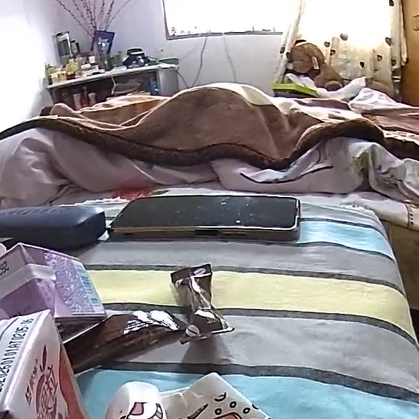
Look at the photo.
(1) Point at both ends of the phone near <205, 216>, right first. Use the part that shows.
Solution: <301, 219> and <109, 220>
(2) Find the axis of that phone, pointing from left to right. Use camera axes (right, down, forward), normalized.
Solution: (0.98, -0.01, -0.21)
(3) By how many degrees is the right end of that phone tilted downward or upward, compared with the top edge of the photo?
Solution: 0 degrees.
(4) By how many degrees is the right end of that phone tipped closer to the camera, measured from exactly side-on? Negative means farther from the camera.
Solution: 13
